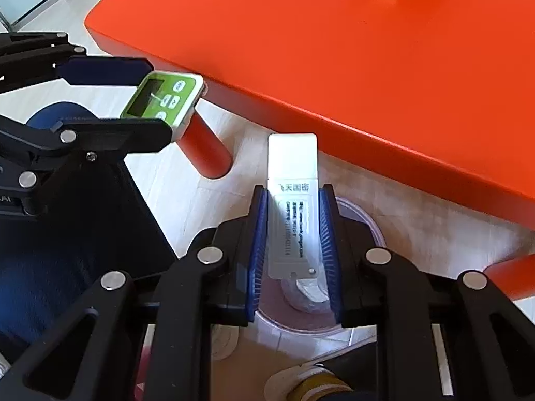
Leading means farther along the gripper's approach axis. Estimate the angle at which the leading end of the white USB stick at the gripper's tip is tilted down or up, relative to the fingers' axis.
57° up
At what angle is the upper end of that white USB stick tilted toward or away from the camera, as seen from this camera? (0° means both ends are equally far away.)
3° away
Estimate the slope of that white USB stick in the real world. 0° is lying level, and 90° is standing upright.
13°
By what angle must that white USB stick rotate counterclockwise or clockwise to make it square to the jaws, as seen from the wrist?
Turn it 2° counterclockwise
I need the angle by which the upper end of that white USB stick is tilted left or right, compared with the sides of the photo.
2° right
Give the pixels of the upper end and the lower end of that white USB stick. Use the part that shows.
(296, 134) and (291, 279)
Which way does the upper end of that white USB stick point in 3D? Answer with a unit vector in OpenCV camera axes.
[0.05, -1.00, 0.06]
